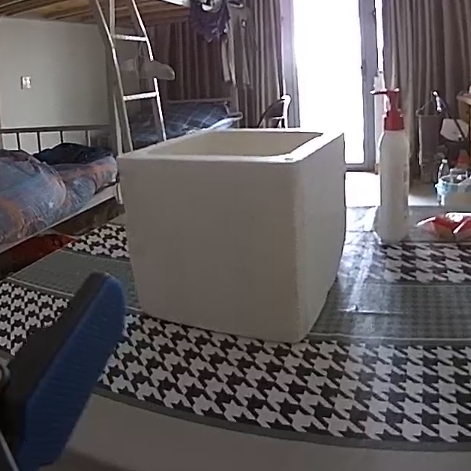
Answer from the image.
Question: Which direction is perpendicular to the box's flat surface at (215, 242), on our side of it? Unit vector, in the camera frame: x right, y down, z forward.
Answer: x=-0.43, y=0.35, z=-0.83

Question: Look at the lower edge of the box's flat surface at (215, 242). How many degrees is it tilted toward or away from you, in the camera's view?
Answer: Away from me by 24°

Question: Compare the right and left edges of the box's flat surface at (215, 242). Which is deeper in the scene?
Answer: The left edge

